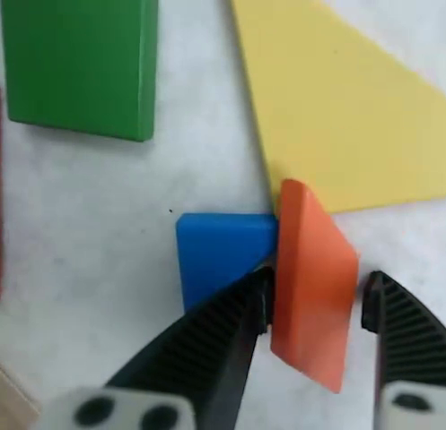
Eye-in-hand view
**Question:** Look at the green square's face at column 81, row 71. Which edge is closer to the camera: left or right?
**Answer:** The right edge.

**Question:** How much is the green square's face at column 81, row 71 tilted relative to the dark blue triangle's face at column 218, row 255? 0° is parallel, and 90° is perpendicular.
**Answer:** 5 degrees.

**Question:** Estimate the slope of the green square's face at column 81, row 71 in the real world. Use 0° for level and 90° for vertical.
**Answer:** 5 degrees.

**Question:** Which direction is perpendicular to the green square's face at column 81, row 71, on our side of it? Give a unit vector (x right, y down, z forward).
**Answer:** x=-0.25, y=0.29, z=-0.92

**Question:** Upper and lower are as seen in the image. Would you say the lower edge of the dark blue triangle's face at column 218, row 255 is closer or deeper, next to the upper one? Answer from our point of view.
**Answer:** Deeper.

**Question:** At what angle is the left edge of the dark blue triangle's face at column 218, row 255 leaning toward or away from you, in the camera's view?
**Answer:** 15 degrees away from me.

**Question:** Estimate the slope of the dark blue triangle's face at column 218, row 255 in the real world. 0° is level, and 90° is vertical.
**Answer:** 1 degree.

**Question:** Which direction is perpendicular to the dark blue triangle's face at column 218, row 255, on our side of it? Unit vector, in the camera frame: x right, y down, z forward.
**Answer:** x=-0.22, y=0.38, z=-0.90

